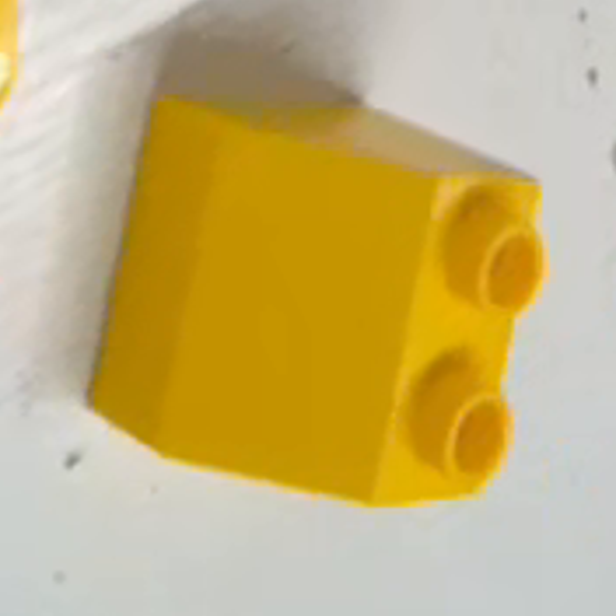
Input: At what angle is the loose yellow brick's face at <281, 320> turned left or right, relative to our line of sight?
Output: 18° left
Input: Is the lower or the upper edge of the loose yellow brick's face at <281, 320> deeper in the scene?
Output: the lower edge
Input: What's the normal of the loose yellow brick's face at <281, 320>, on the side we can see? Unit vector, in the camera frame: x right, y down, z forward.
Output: [-0.29, 0.25, -0.93]
